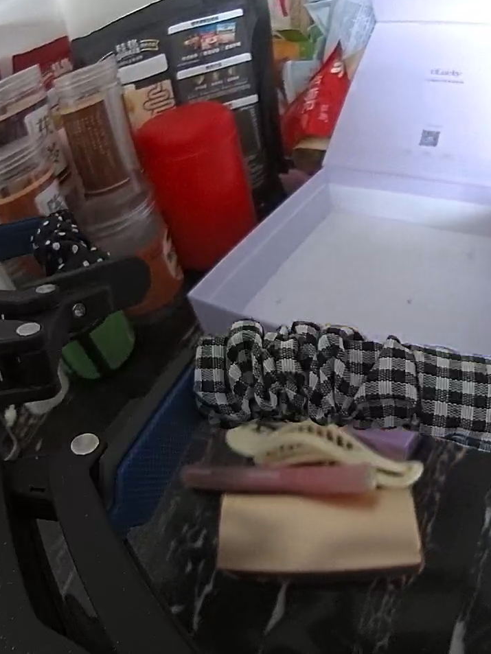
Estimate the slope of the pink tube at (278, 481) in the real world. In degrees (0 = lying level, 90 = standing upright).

19°

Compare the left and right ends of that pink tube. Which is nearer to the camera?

right

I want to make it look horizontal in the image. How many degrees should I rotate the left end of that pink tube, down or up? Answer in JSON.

{"turn": "down", "degrees": 2}

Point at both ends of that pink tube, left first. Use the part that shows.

(181, 474) and (374, 480)

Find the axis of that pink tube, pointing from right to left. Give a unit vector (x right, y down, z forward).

x=-0.77, y=0.17, z=0.62

